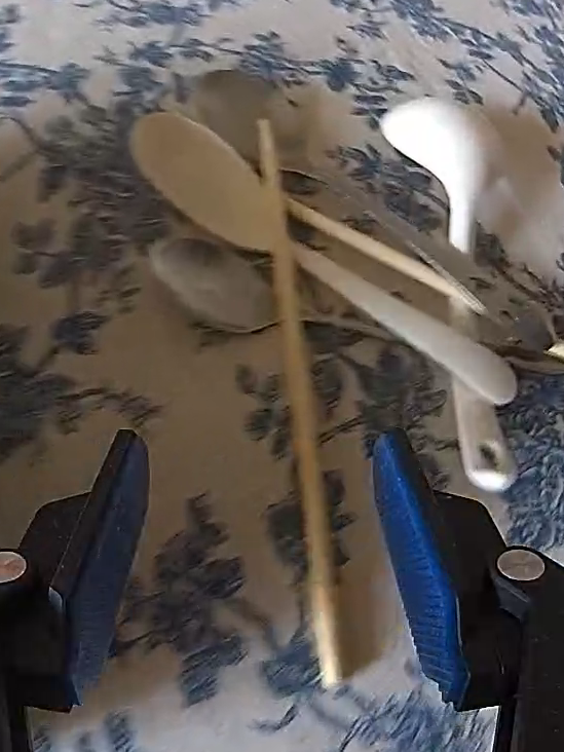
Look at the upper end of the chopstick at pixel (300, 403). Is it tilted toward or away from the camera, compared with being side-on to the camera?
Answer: away from the camera
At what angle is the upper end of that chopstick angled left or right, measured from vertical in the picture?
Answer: left by 7°
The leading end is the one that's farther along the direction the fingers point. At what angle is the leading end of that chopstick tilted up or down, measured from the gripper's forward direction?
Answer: up by 45°
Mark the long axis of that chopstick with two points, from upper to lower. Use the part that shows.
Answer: (265, 119) and (333, 686)
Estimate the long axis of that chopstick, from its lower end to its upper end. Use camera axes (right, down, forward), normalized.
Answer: x=-0.10, y=-0.92, z=0.37
